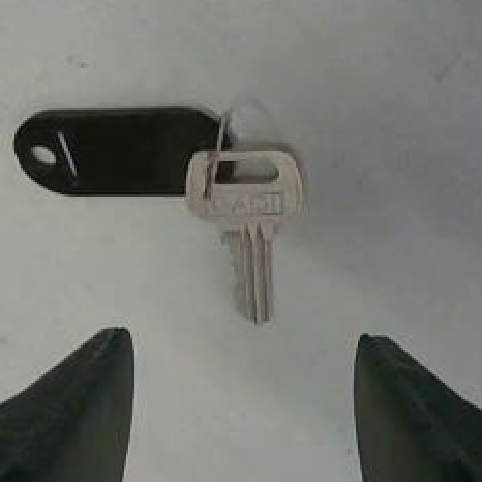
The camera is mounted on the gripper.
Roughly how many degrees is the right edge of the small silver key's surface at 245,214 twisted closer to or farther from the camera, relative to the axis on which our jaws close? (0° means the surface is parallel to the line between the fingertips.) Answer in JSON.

{"direction": "closer", "degrees": 4}

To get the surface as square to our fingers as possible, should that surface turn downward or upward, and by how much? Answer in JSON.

{"turn": "down", "degrees": 5}

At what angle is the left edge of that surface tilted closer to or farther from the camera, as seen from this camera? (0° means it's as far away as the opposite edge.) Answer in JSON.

{"direction": "farther", "degrees": 6}

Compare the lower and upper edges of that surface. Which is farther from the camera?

the lower edge

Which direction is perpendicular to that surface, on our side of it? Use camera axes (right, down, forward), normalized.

[-0.08, 0.69, -0.72]

